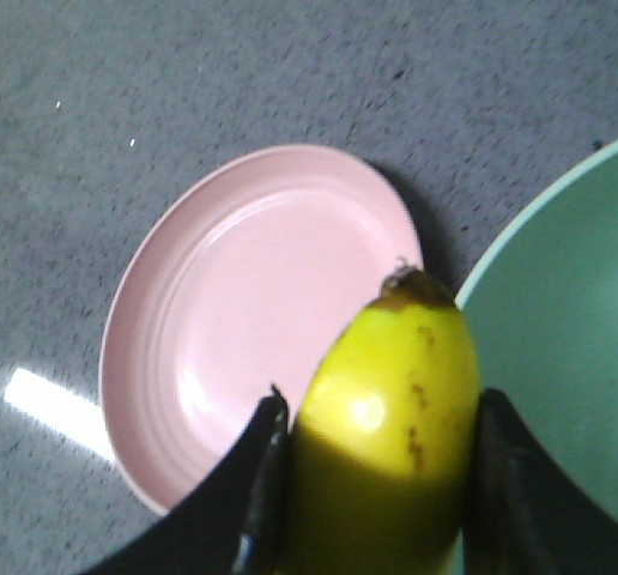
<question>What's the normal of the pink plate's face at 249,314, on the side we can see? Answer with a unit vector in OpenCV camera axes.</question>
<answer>(-0.50, -0.32, -0.80)</answer>
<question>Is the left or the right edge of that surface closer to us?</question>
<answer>The right edge</answer>
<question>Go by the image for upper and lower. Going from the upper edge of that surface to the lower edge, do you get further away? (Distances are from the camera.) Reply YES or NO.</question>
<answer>NO</answer>
